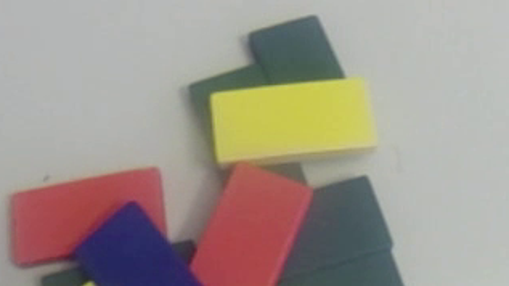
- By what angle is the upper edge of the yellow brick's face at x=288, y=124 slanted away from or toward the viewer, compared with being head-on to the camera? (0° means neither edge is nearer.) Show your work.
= Normal (right, down, forward): (-0.06, -0.40, -0.91)
Result: away from the viewer by 25°
